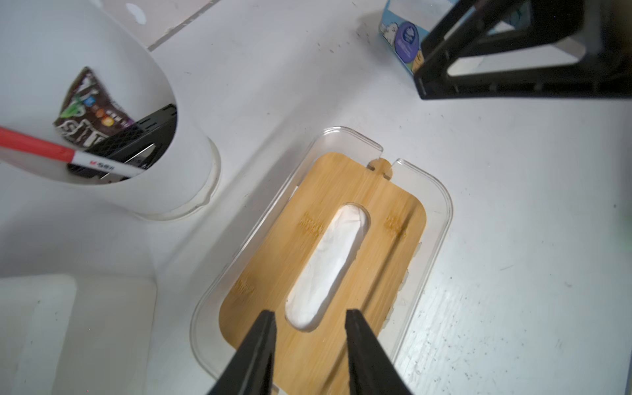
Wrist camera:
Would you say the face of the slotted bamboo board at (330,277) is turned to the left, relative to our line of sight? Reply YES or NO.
NO
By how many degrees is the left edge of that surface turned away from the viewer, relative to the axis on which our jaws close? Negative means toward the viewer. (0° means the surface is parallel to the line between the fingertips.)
-4
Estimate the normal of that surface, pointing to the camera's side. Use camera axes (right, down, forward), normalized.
[0.09, -0.26, -0.96]
